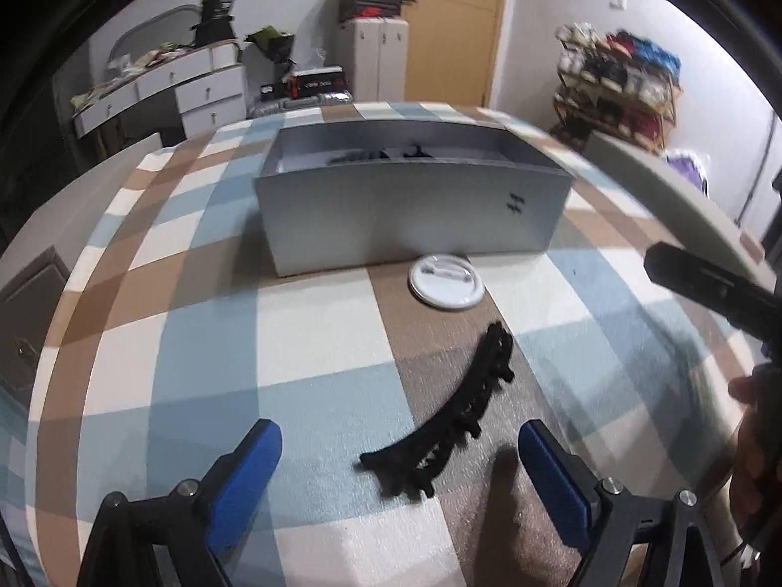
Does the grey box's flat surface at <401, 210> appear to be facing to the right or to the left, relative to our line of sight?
to the right
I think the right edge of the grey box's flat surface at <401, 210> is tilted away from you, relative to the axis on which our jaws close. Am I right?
yes
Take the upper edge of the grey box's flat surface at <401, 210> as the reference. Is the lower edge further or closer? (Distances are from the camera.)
further
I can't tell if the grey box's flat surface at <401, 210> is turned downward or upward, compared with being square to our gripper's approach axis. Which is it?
downward
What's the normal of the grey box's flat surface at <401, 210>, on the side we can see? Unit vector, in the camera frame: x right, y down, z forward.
(0.20, 0.70, -0.68)
